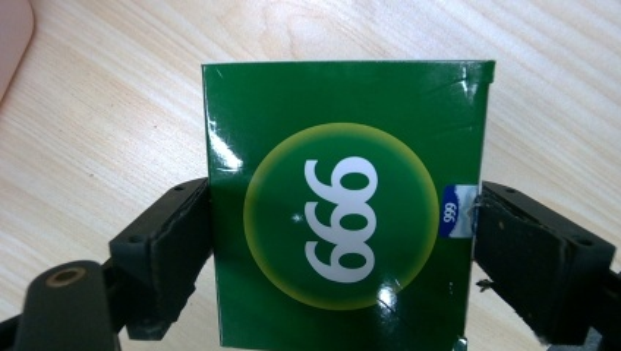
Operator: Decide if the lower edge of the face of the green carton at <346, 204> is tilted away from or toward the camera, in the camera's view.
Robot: away from the camera
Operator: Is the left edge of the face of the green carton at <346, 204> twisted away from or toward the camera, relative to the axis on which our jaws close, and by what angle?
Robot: away from the camera by 5°
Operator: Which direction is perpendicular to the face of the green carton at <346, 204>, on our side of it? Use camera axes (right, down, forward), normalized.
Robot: [-0.09, 0.19, -0.98]
